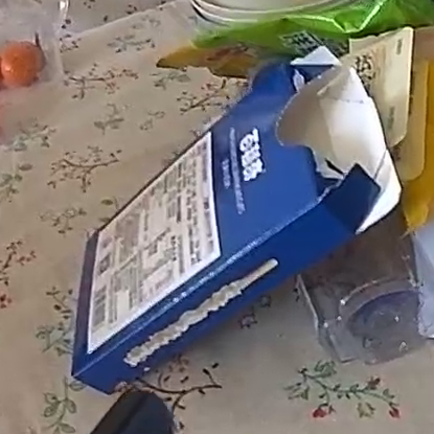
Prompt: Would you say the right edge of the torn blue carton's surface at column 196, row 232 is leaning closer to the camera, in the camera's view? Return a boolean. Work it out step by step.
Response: Normal (right, down, forward): (-0.71, -0.45, -0.54)
Result: True

